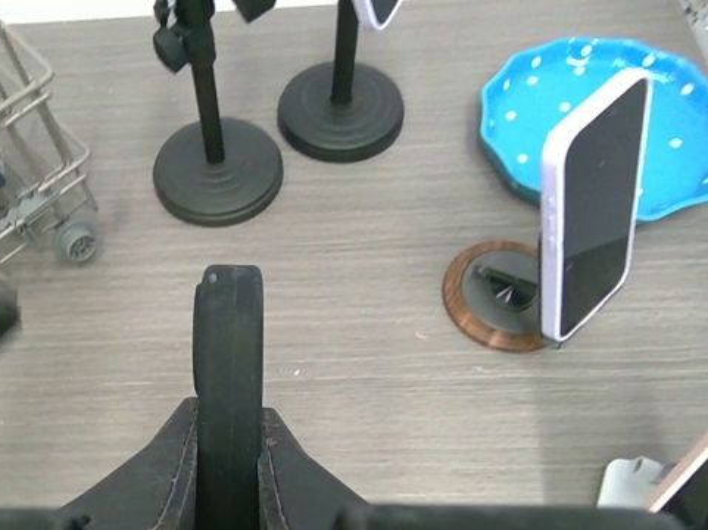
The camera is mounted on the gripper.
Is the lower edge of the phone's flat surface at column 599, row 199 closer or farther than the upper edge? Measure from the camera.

Farther.

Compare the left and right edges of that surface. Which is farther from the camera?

Right.

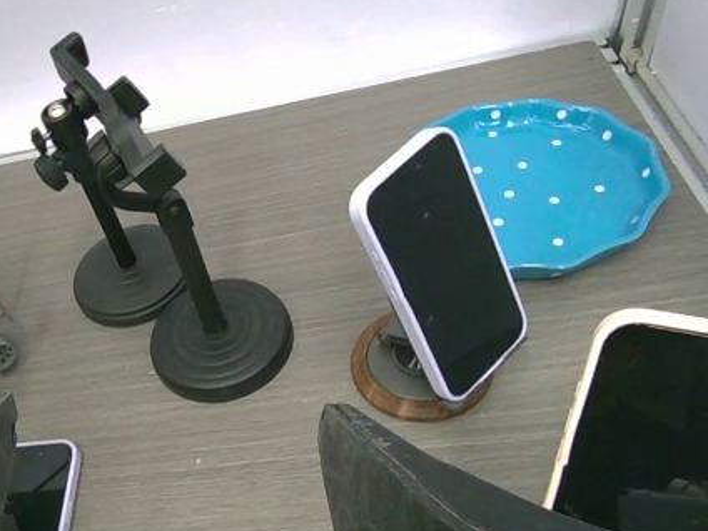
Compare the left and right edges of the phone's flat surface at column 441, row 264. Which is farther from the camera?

Right.

